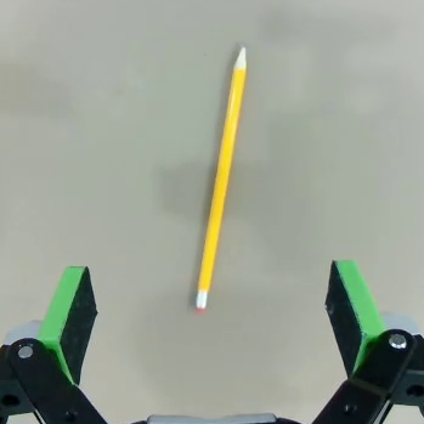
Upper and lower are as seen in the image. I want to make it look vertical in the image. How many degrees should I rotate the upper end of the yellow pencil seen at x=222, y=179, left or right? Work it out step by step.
Ends: upper x=243, y=48; lower x=199, y=311
Result: Turn it 10° left
